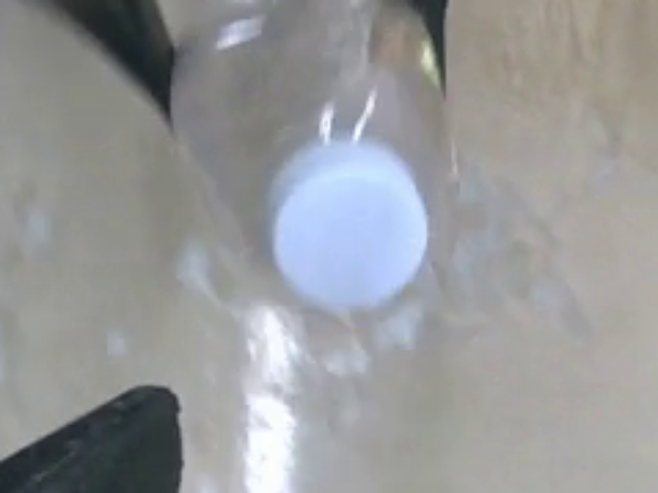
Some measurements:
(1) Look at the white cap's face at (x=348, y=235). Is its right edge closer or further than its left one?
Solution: Further.
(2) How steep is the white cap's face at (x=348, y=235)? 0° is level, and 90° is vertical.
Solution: 31 deg.
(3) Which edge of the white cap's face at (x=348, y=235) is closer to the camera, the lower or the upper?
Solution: Upper.
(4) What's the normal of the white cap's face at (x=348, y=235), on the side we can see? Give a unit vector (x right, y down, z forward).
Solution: [0.17, 0.43, -0.89]
